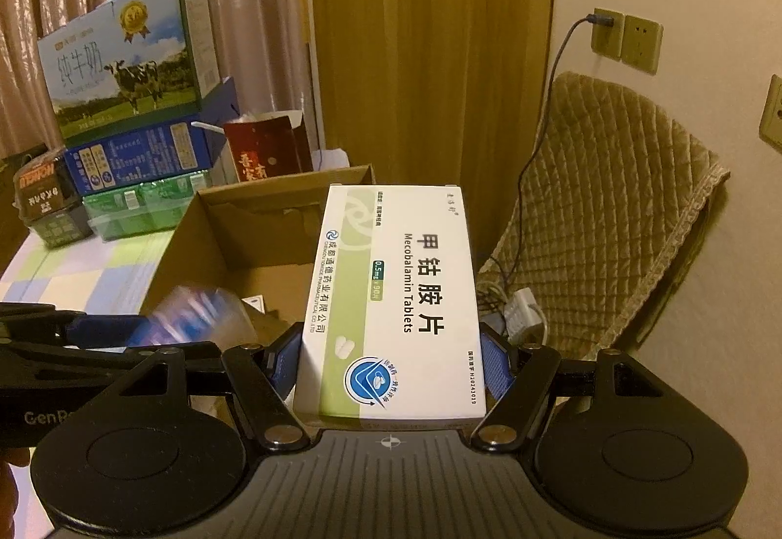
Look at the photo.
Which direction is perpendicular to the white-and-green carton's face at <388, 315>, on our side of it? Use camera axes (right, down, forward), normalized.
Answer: (0.00, -0.58, -0.82)
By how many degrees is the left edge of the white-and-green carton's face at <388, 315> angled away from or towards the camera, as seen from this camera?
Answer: away from the camera by 1 degree
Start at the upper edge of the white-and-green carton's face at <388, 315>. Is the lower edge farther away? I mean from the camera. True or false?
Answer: false
